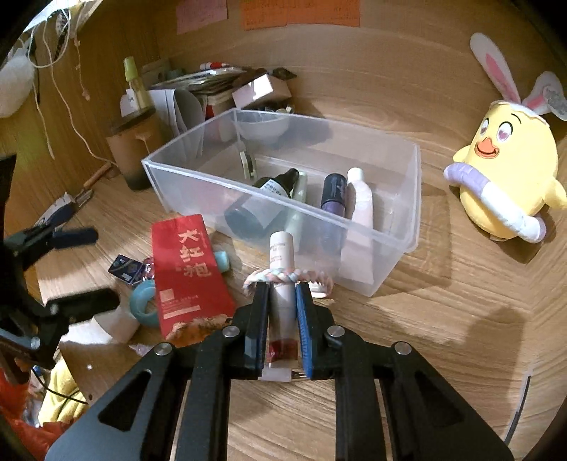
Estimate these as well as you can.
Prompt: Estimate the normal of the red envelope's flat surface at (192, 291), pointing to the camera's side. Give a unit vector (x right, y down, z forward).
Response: [0.12, -0.84, -0.53]

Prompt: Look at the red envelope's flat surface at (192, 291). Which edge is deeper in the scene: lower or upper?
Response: upper

